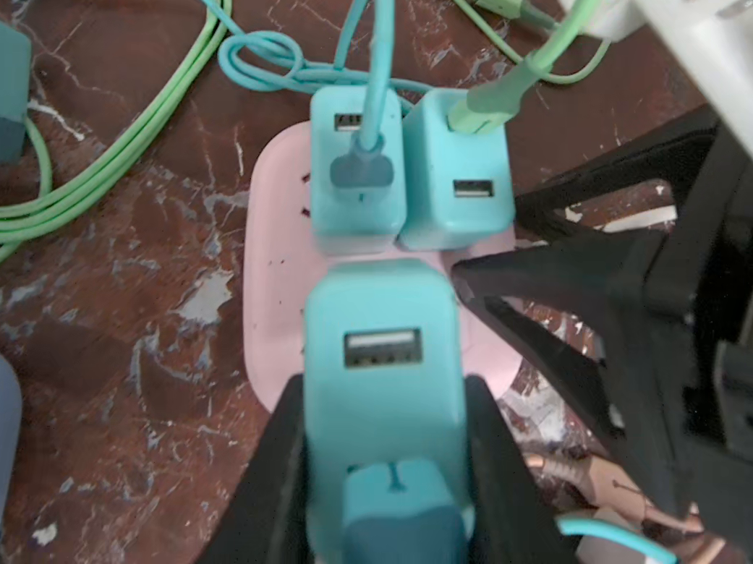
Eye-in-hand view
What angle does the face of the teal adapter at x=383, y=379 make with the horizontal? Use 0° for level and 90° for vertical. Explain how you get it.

Normal (right, down, forward): [0.01, 0.07, -1.00]
Up: [0.16, -0.06, -0.99]
Result: 11°.

